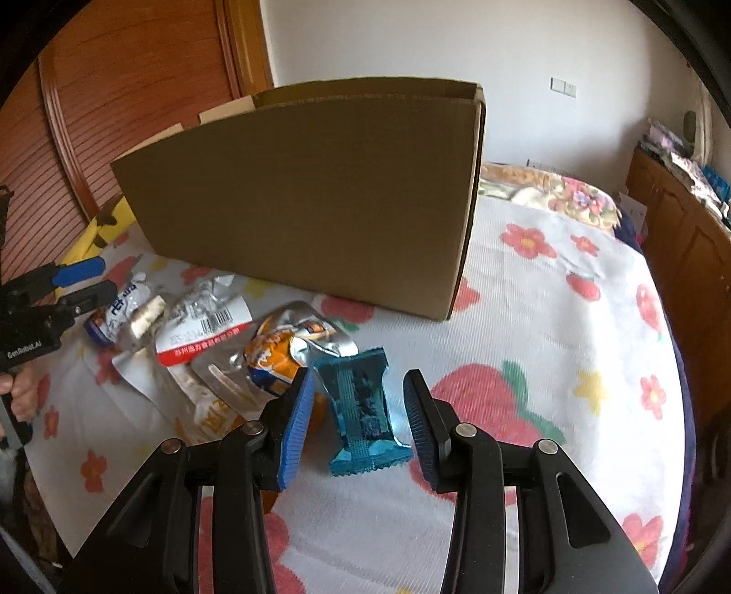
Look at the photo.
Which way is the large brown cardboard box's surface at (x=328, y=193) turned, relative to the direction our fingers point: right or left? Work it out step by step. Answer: Normal (right, down, forward): x=-0.34, y=0.73, z=-0.60
Fingers: x=-0.03, y=-0.24, z=0.97
Result: left
